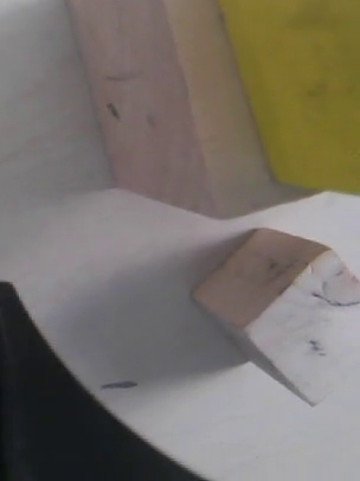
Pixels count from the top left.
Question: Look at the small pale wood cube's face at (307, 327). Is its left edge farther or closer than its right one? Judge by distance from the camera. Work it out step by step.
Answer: Normal (right, down, forward): [0.40, 0.18, -0.90]
Result: Closer.

